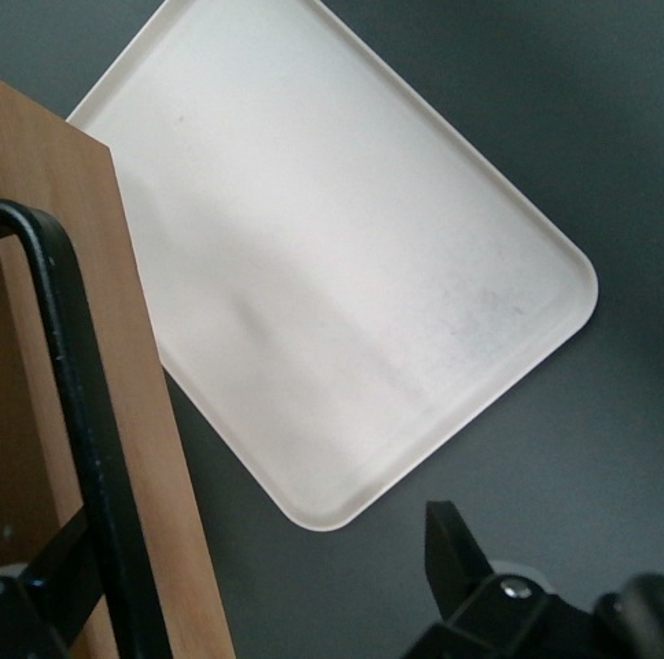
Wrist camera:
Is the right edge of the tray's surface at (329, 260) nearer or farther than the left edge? Nearer.
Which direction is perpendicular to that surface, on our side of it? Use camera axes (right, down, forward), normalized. [-0.18, 0.02, -0.98]
